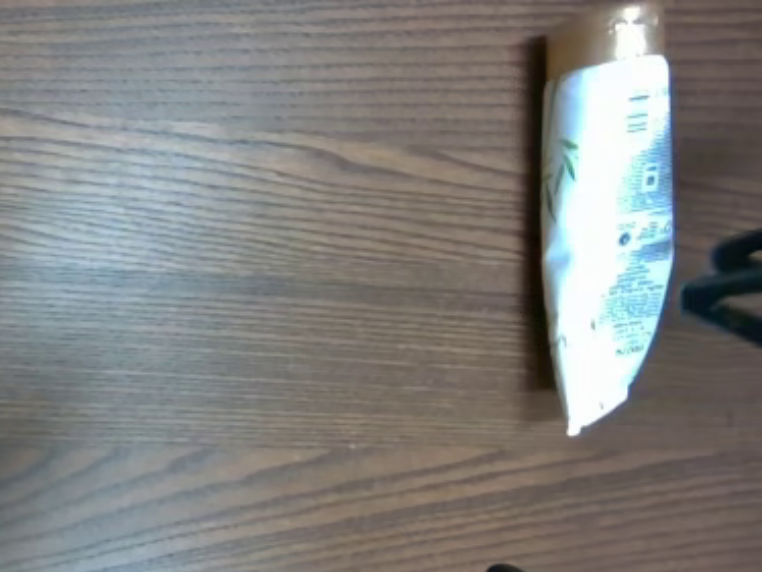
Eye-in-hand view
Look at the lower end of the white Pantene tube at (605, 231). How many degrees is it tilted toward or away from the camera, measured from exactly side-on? 8 deg away from the camera
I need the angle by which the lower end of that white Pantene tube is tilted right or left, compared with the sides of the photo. 0 deg
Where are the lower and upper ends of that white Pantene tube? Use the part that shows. (603, 436) and (607, 6)
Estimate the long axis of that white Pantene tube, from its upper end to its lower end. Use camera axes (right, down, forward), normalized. x=0.09, y=0.98, z=0.17
